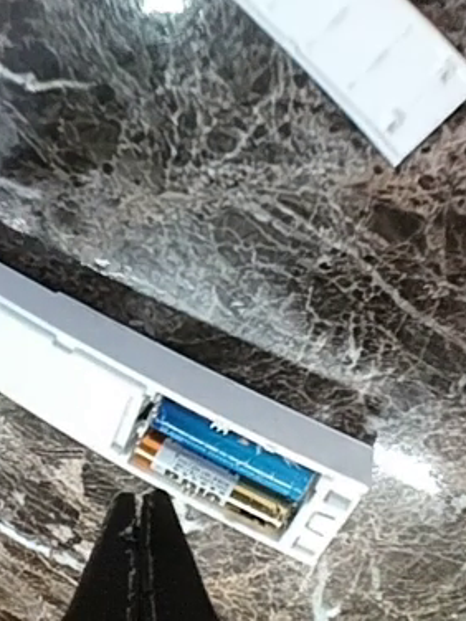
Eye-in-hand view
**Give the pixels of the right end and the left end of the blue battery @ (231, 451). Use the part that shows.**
(308, 490) and (155, 410)

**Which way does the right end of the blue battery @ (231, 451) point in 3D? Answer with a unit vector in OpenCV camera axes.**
(0.89, 0.43, -0.14)

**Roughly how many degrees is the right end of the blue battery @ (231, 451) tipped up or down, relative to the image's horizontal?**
Down by 27°

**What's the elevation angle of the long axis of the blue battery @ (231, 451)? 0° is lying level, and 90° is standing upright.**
0°

